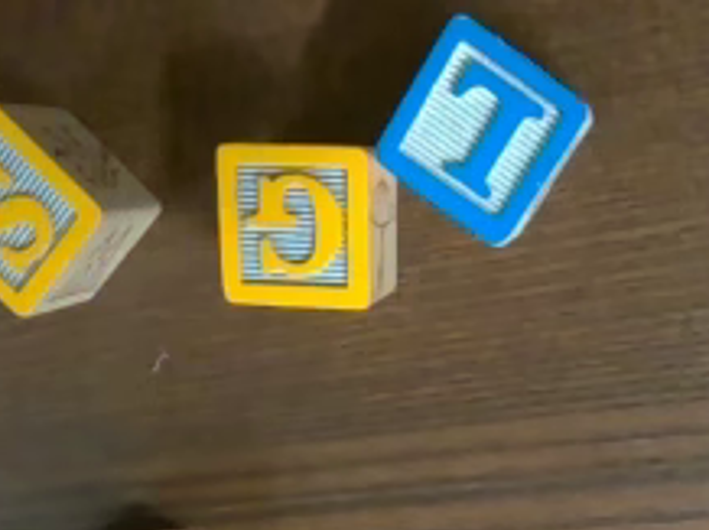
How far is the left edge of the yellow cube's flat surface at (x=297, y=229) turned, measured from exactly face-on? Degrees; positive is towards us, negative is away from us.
-16
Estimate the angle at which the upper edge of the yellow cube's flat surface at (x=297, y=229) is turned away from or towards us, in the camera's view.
Towards us by 4°
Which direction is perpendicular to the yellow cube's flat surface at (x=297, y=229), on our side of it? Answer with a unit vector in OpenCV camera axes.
x=-0.23, y=0.09, z=-0.97
